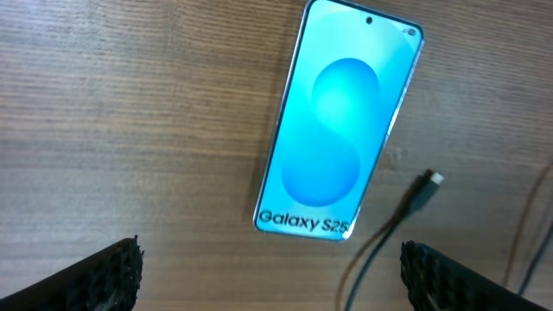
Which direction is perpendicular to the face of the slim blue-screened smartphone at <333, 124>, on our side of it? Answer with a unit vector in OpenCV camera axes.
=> (0.12, 0.35, -0.93)
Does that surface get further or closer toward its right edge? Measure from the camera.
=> Further.
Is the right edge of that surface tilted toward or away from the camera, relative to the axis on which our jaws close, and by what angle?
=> 7 degrees away.
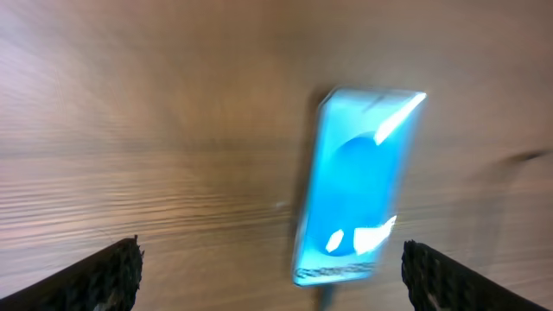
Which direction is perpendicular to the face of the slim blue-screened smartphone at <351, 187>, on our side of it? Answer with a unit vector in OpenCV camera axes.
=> (0.29, 0.32, -0.90)
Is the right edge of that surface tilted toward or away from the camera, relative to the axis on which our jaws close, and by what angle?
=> 17 degrees away.
